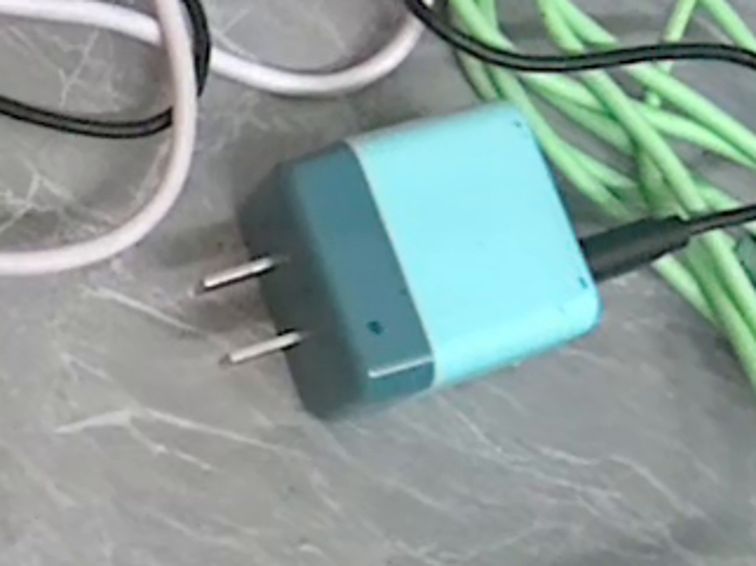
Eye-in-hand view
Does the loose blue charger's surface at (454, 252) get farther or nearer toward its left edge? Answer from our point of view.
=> Nearer
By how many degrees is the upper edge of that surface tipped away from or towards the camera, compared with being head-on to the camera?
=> 17 degrees away
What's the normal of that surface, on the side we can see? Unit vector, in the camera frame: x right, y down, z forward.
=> (0.39, -0.25, -0.89)
